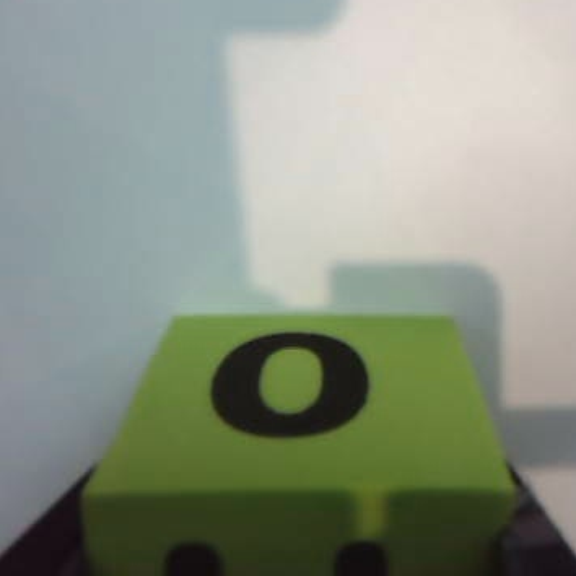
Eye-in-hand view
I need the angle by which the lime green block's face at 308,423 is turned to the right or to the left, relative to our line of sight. 0°
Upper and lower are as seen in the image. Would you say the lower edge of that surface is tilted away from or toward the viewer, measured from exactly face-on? toward
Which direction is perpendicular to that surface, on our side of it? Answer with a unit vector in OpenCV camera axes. (0.00, -0.94, -0.34)
